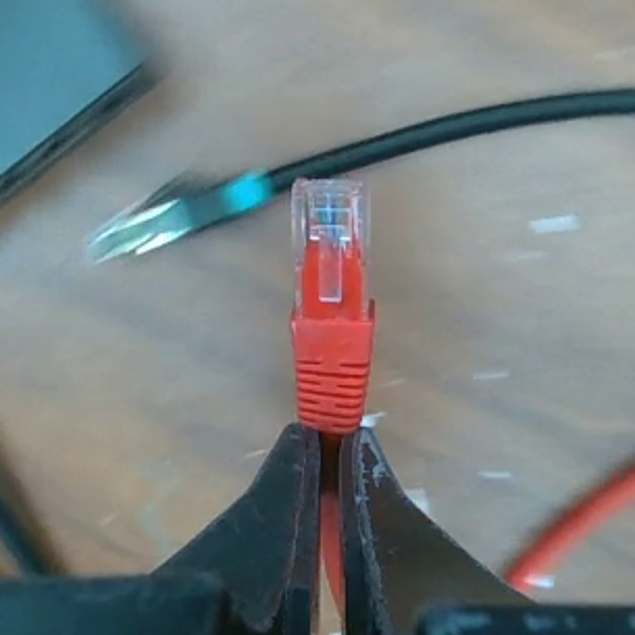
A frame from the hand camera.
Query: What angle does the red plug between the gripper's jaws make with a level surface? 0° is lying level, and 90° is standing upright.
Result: 11°
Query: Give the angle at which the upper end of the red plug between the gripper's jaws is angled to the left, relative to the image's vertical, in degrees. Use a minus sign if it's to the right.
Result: 0
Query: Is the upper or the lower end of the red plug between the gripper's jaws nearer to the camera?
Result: the upper end
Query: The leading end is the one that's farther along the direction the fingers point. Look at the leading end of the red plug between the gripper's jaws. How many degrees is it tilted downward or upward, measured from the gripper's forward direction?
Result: 63° upward
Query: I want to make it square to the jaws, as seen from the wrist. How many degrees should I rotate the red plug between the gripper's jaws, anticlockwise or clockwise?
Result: 0°
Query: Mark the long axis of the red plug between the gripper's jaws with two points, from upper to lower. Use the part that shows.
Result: (331,180) and (333,434)
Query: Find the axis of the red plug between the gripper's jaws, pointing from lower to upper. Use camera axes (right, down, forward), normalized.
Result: x=-0.01, y=-0.93, z=-0.37
